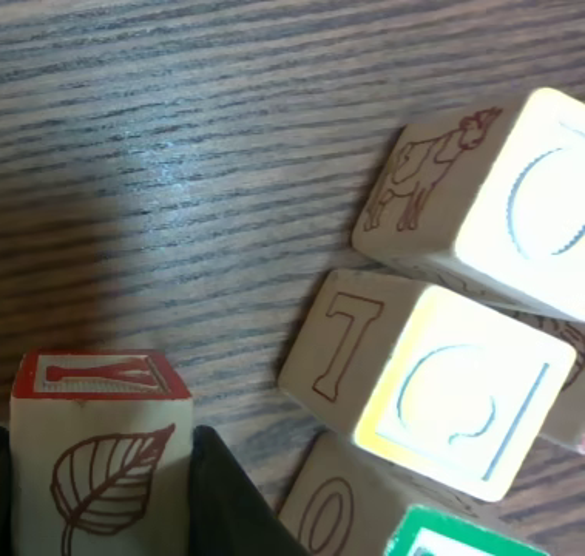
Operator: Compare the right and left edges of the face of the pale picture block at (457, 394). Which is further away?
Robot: the right edge
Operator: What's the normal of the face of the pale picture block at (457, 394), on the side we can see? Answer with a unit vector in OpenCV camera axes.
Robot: (0.42, 0.10, -0.90)
